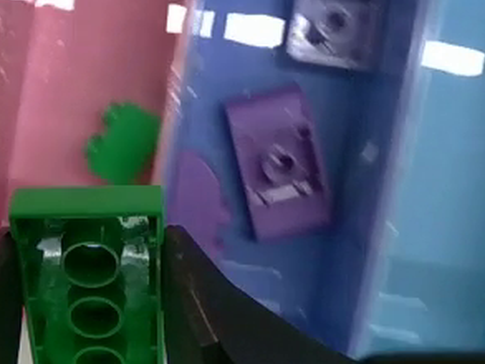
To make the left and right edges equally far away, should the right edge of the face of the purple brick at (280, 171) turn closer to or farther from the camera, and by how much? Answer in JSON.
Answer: {"turn": "closer", "degrees": 9}
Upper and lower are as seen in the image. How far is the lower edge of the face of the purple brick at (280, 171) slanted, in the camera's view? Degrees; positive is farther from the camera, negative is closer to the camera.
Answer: 4
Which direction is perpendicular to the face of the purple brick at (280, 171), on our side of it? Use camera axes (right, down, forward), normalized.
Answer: [0.10, 0.09, -0.99]
